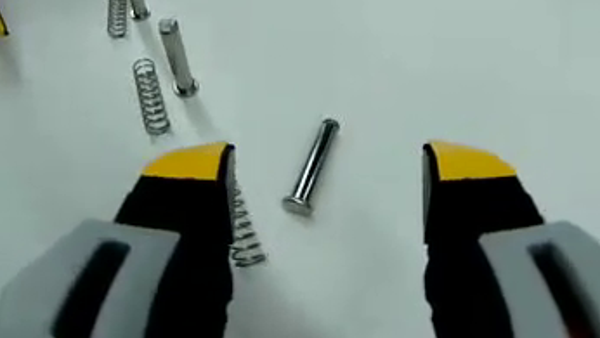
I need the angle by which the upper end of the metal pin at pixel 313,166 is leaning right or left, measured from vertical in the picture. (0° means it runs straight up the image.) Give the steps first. Ends: upper 332,119; lower 293,212
Result: Right by 22°
